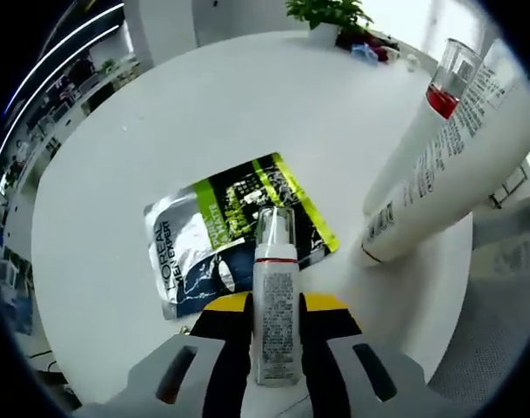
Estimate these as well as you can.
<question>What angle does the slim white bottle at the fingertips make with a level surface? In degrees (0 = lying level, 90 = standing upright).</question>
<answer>13°</answer>
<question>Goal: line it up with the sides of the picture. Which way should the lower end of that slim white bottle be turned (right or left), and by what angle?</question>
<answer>0°</answer>
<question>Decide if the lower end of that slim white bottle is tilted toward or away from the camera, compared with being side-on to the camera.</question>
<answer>Toward the camera</answer>
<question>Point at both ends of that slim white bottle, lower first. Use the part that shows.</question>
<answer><276, 386> and <275, 207></answer>
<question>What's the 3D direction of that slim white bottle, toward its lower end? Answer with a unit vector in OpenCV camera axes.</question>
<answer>x=-0.02, y=0.75, z=-0.66</answer>
